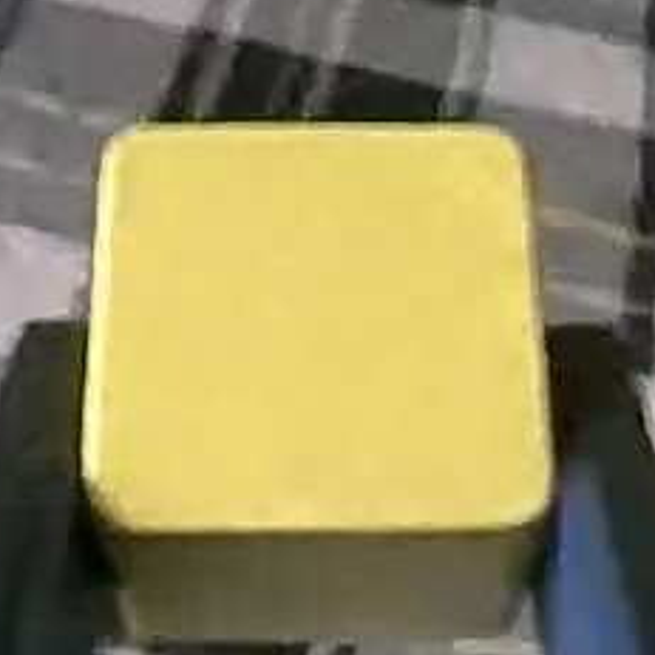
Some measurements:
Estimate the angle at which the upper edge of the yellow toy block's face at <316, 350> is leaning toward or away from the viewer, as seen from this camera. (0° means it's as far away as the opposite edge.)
24 deg away from the viewer.
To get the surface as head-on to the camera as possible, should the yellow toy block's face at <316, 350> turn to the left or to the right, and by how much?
0 deg.
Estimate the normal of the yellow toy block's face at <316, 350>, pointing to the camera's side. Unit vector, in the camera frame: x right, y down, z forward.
x=0.00, y=-0.42, z=-0.91
